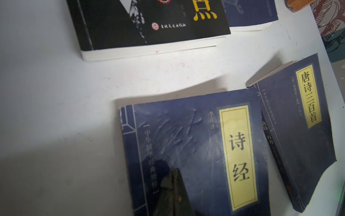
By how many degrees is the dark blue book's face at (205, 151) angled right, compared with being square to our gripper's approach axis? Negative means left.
18
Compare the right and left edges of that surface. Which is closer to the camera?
The left edge
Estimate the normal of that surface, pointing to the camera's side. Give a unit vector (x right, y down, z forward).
[0.27, -0.07, -0.96]
